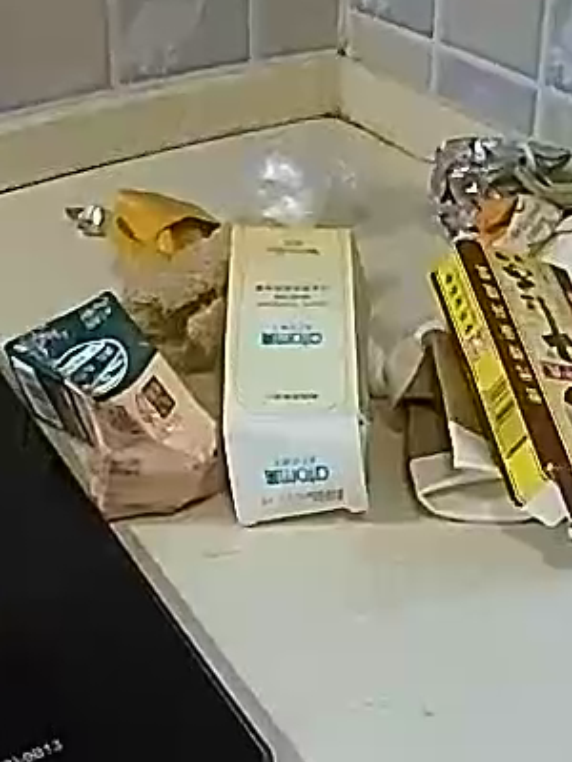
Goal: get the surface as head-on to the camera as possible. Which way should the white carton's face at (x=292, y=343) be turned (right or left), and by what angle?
turn it 2 degrees right
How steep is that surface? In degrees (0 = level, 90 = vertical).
15 degrees
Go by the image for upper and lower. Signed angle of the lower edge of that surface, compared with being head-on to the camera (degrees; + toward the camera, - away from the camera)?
44
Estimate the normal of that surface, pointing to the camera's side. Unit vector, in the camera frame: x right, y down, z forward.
[-0.03, -0.68, -0.74]
